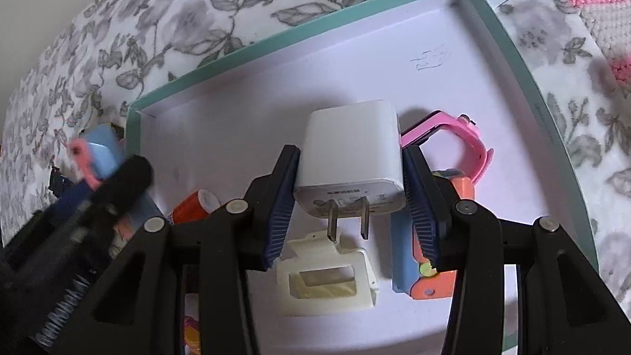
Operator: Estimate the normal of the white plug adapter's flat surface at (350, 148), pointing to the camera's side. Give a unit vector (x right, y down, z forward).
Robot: x=-0.23, y=-0.46, z=-0.86
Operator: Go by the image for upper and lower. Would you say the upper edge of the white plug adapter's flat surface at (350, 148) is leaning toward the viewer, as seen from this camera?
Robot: No.
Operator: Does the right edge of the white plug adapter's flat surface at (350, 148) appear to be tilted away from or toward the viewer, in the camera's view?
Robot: Toward.
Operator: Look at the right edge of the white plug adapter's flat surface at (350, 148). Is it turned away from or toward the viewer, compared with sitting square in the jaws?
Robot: Toward.
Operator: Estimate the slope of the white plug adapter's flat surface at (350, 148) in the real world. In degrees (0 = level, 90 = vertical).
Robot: 22°.
